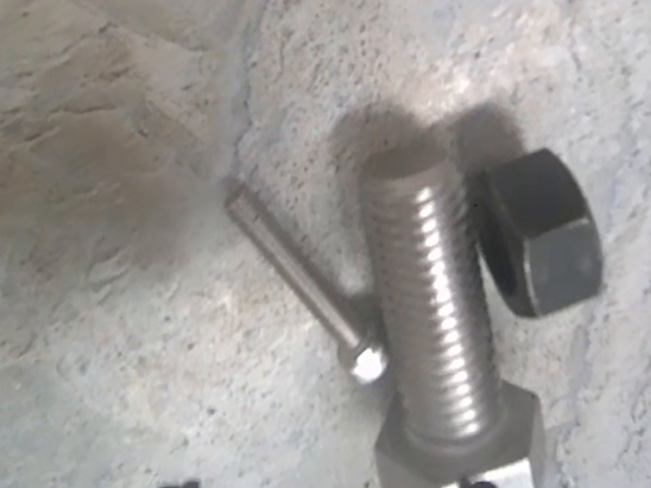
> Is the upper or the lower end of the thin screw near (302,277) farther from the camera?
The lower end
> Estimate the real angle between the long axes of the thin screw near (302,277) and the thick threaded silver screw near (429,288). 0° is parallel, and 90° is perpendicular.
26°
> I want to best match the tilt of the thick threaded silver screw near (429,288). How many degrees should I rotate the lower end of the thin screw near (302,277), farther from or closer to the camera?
Turn it 1° farther from the camera
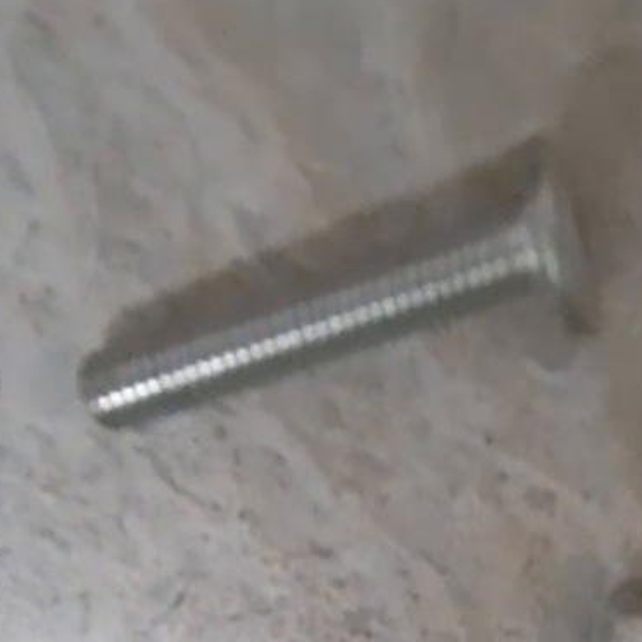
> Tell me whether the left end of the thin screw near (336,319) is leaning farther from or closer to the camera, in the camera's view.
Farther from the camera
